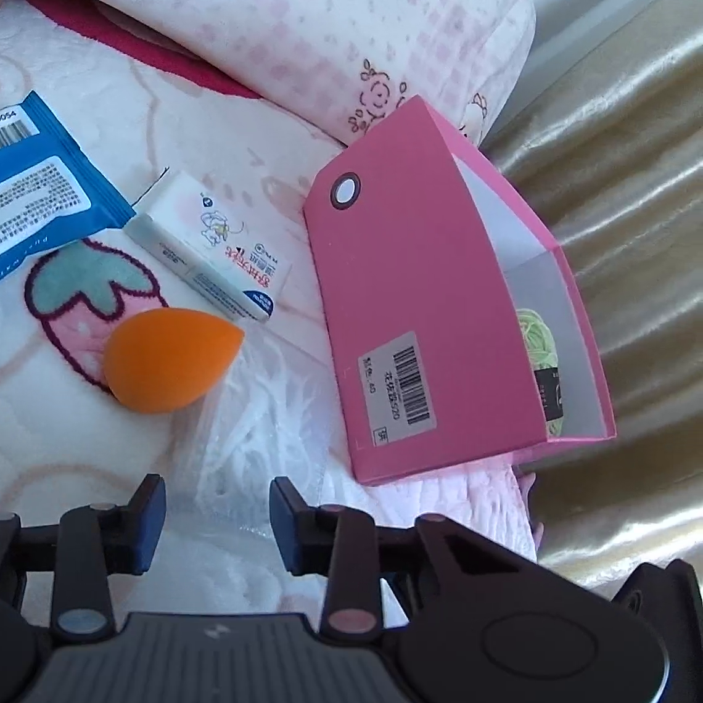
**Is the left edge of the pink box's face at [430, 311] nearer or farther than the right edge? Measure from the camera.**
Farther

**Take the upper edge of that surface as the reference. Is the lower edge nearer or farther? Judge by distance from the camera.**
Nearer

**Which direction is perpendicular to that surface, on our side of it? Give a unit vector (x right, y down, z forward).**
[-0.66, -0.14, -0.74]

